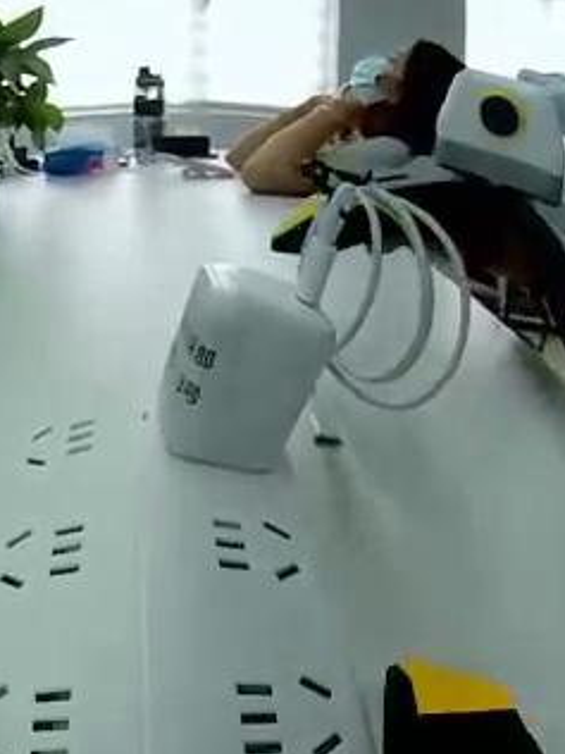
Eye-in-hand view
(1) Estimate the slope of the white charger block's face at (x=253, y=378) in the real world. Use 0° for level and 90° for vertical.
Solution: 84 deg
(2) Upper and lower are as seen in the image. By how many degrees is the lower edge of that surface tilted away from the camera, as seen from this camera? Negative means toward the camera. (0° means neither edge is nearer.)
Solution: 25
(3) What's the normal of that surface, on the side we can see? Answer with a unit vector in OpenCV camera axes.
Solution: (0.10, 0.41, -0.90)
